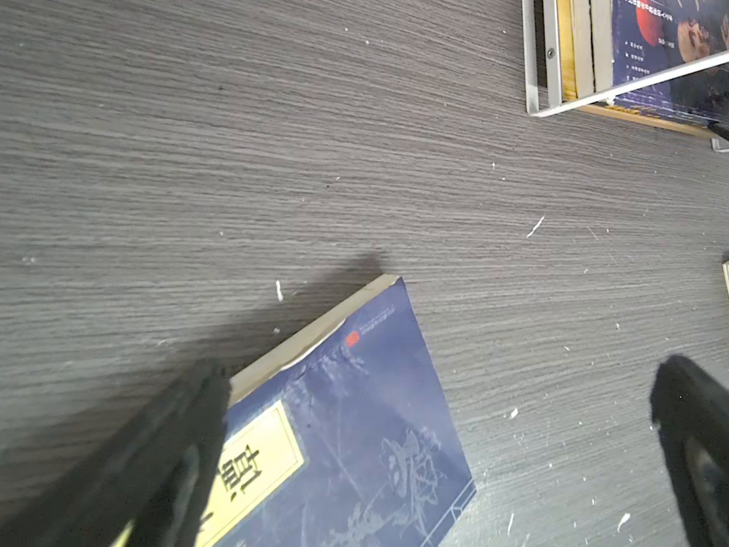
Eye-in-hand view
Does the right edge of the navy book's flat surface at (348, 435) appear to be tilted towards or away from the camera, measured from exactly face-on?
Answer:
Away
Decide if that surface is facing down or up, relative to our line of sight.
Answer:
Down
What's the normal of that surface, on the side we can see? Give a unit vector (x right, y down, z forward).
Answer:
(0.50, 0.11, -0.86)
